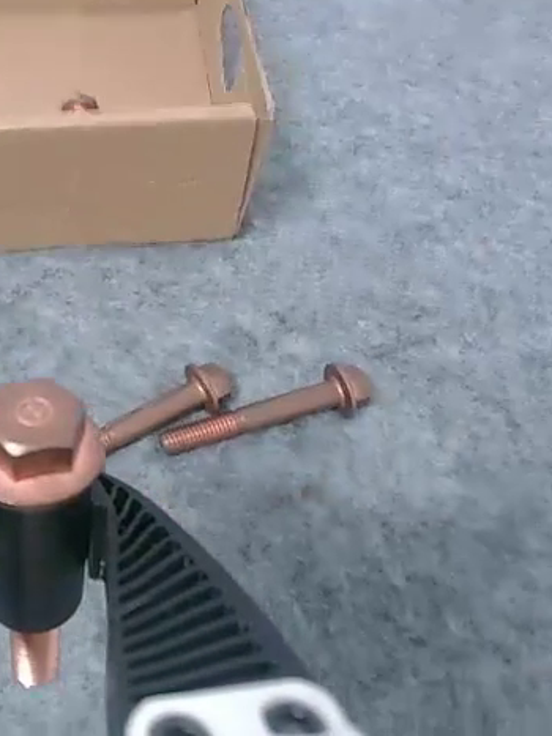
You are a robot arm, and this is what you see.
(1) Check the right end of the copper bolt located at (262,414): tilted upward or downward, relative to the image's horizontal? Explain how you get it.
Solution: Ends: right (370,380); left (162,446)
Result: up
